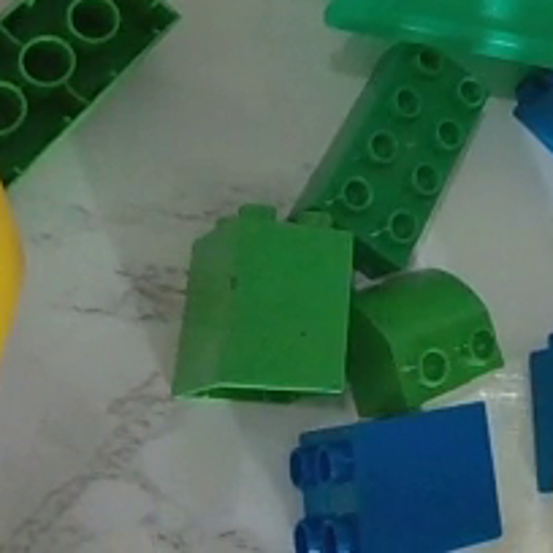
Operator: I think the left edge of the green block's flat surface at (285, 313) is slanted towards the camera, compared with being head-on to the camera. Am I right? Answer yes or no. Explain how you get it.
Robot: Normal (right, down, forward): x=0.38, y=-0.15, z=-0.91
Result: Yes.
